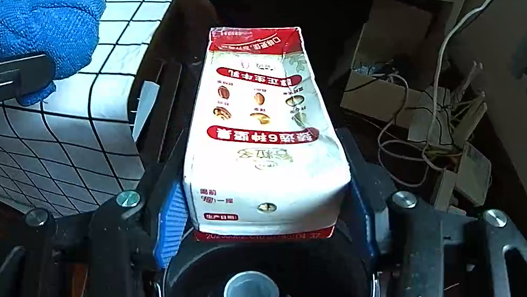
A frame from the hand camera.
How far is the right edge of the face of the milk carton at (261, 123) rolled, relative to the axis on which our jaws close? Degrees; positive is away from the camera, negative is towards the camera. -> 2
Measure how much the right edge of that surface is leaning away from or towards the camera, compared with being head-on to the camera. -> 3 degrees away
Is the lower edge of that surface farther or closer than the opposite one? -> closer
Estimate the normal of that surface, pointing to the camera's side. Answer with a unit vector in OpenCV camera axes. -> [0.04, -0.69, -0.72]
